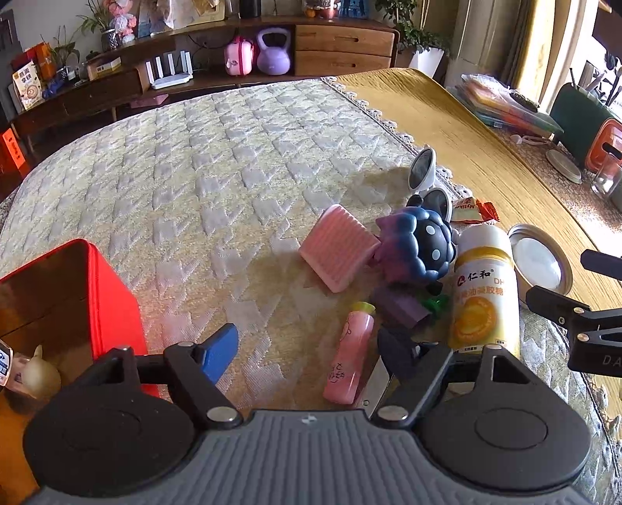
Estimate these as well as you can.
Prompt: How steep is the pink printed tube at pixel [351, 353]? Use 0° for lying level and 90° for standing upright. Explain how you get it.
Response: Ends: upper [365, 302]; lower [335, 403]
Axis, lower to upper (right, down, forward): [0.31, -0.80, 0.51]
Up: [0.04, -0.61, -0.79]
Result: 5 degrees

